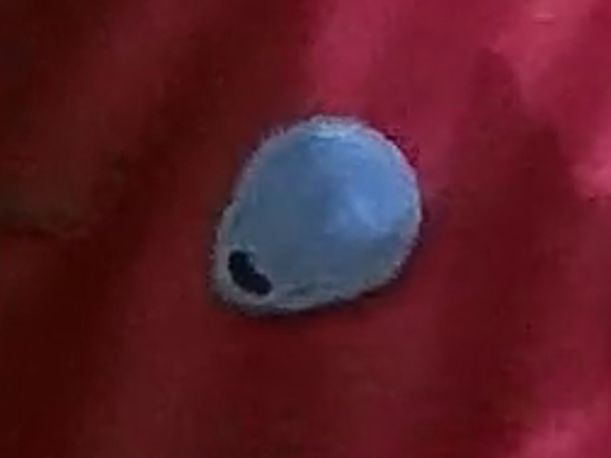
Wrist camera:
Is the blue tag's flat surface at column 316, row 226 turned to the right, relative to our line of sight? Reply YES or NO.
YES
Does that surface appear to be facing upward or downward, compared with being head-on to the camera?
Upward
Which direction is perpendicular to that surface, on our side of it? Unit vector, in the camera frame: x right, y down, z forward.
[0.14, -0.15, -0.98]
